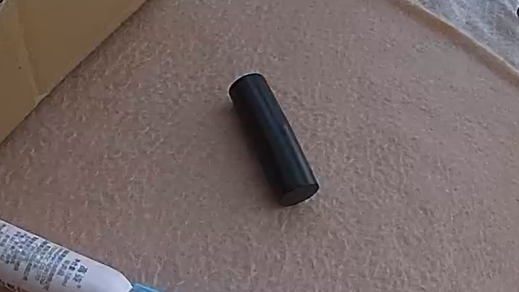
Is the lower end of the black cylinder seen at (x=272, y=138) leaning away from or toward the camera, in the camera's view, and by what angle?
26° toward the camera.
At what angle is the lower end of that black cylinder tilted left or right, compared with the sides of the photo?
26° right.
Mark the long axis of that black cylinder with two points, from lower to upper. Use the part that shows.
(x=301, y=201) and (x=241, y=76)
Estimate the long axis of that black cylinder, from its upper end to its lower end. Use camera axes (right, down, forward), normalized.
x=0.38, y=0.82, z=-0.43
